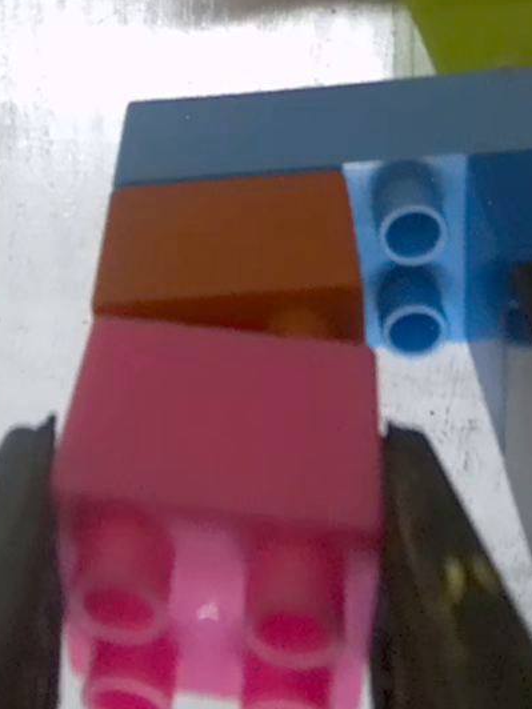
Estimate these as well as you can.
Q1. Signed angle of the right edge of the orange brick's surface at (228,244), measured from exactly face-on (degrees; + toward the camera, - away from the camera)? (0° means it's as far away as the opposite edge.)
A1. 8

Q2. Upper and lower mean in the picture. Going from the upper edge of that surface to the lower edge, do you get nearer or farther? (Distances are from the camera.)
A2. nearer

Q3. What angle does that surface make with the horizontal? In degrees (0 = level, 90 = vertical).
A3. 86 degrees

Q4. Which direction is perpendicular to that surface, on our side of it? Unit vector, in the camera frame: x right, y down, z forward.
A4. x=-0.08, y=-0.63, z=-0.77

